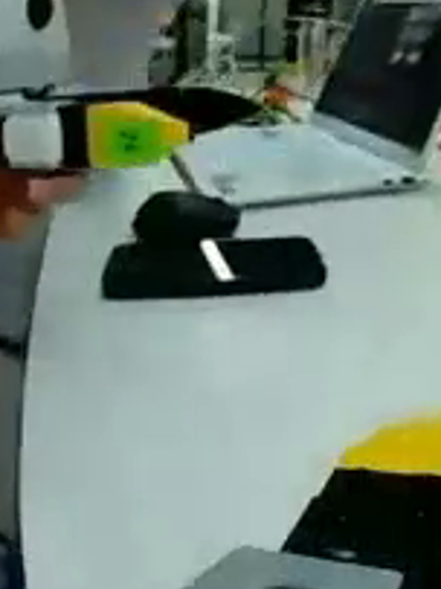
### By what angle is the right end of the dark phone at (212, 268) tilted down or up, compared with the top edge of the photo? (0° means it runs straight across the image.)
up by 4 degrees

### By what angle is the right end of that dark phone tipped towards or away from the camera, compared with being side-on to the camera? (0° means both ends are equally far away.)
0 degrees

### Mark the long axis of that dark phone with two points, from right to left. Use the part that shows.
(324, 260) and (100, 274)

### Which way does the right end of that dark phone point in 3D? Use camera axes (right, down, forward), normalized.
[0.99, -0.10, 0.00]

